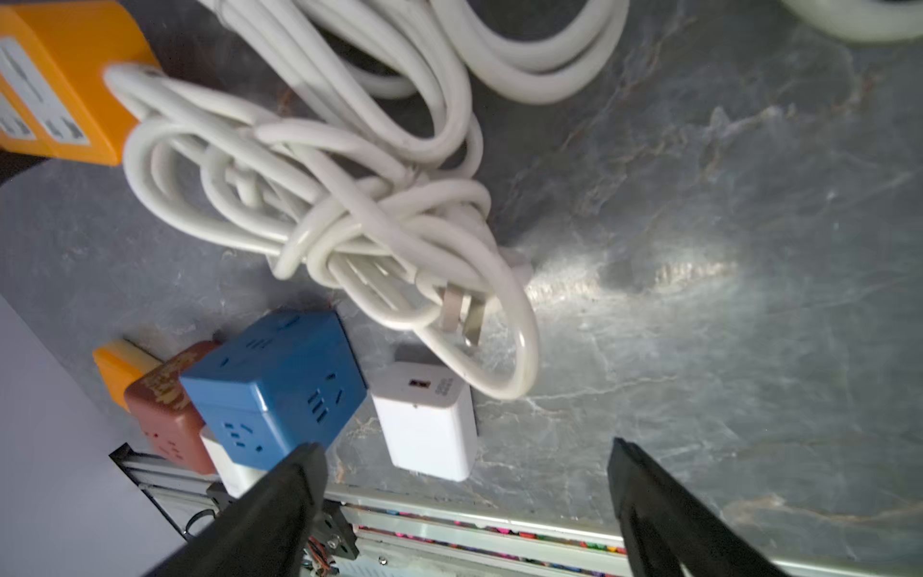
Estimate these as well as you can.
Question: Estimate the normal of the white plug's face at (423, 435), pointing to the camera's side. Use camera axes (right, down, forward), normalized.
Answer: (-0.33, 0.43, -0.84)

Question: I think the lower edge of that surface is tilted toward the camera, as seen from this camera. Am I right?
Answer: No

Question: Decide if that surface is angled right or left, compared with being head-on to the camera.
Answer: Left

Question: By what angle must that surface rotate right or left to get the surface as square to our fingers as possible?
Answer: Turn it 19° right

